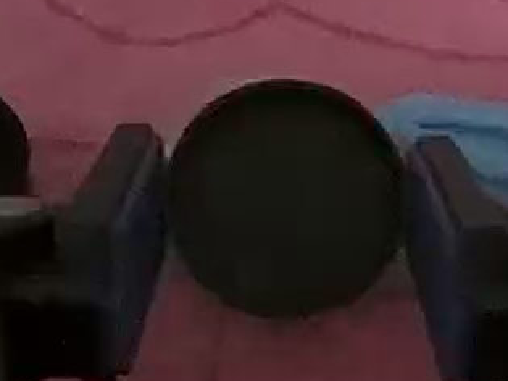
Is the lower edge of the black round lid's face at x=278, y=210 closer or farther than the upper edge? Farther.
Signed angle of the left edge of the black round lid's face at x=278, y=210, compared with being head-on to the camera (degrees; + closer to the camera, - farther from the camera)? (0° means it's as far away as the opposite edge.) -2
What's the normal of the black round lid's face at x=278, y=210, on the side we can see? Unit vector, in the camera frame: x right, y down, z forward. x=-0.05, y=0.43, z=-0.90
